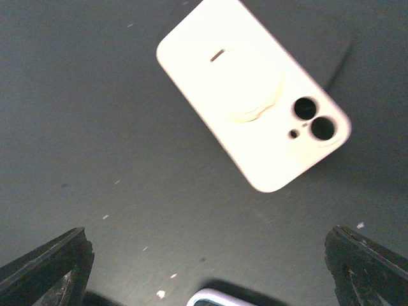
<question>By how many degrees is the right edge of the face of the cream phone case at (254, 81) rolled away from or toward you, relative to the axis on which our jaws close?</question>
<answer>15 deg toward.</answer>
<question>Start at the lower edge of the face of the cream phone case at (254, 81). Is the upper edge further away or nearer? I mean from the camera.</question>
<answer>Further away.</answer>
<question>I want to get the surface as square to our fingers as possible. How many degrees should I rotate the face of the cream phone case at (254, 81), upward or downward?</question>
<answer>Turn it 34 deg down.</answer>
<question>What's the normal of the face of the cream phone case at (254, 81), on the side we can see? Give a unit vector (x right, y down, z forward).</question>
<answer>[-0.27, -0.14, -0.95]</answer>
